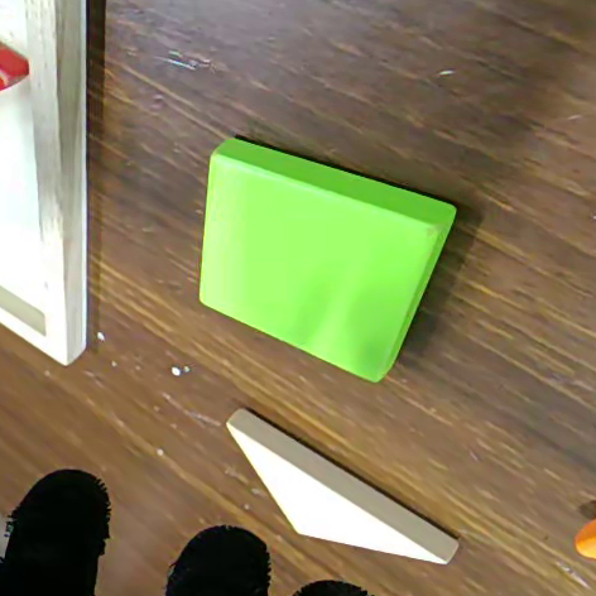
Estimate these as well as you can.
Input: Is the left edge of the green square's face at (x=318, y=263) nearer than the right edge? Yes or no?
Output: no
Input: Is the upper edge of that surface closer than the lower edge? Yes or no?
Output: yes
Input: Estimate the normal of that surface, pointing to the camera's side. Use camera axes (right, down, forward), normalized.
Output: x=-0.48, y=0.58, z=-0.66
